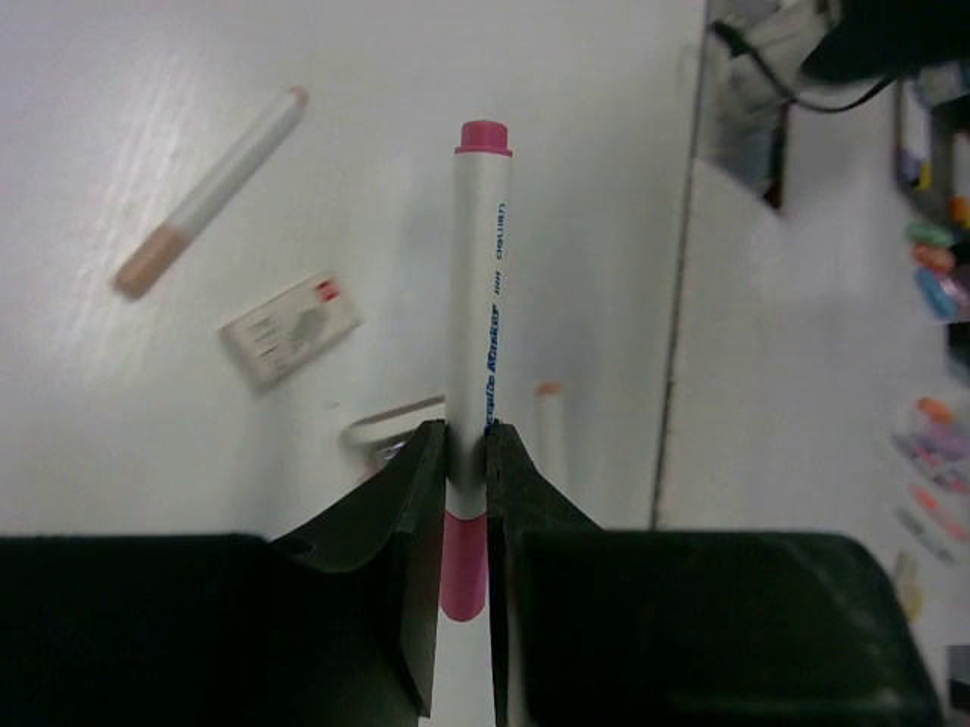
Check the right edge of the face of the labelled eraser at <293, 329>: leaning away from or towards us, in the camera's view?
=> Away.
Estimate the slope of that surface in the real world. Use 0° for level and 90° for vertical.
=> 1°.
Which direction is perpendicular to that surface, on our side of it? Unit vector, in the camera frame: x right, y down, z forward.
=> [0.57, -0.08, -0.82]
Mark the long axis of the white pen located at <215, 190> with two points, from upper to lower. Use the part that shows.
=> <305, 92> and <122, 292>
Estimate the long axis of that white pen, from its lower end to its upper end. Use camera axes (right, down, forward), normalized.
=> [0.42, -0.80, 0.43]
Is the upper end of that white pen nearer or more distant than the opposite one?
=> More distant.
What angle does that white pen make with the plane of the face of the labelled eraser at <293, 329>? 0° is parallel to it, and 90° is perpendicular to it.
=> 3°.
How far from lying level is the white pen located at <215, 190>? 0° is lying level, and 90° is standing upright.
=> 3°.
